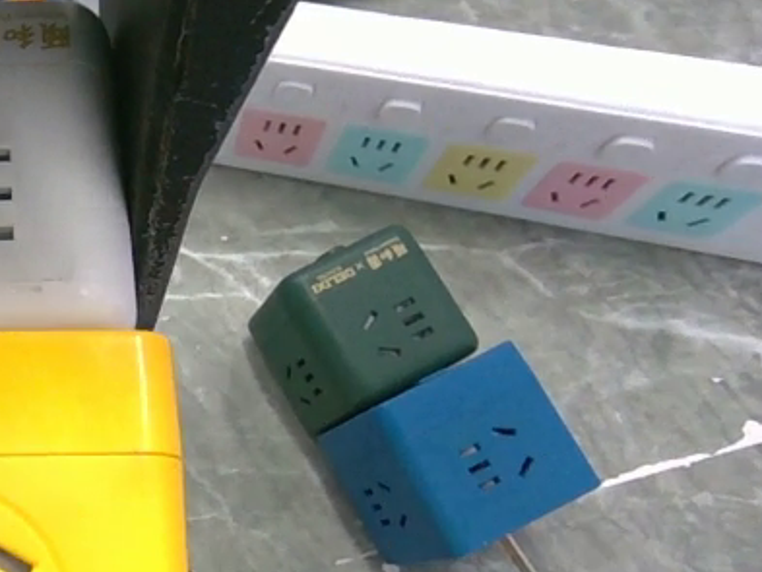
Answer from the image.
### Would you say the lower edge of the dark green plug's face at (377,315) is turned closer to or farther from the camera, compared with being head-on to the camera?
closer to the camera

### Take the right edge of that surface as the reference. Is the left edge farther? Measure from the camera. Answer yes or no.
no

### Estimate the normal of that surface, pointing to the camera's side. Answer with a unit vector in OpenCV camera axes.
(0.37, -0.36, -0.86)

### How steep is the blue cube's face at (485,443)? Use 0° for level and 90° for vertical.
7 deg

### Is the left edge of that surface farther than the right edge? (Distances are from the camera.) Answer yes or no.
no

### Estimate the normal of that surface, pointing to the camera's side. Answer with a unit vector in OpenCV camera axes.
(0.38, -0.36, -0.85)

